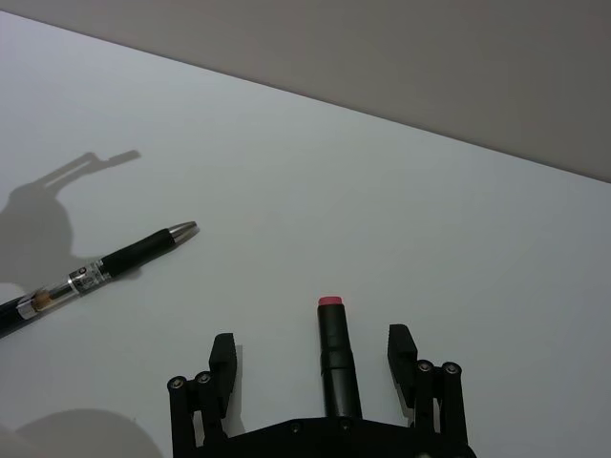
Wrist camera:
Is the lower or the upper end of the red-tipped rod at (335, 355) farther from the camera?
the upper end

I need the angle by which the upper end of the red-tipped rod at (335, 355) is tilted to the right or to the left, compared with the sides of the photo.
7° to the left

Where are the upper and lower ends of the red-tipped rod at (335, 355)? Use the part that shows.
(328, 296) and (343, 419)

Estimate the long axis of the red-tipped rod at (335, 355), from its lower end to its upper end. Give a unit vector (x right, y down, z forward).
x=-0.07, y=-0.76, z=0.64

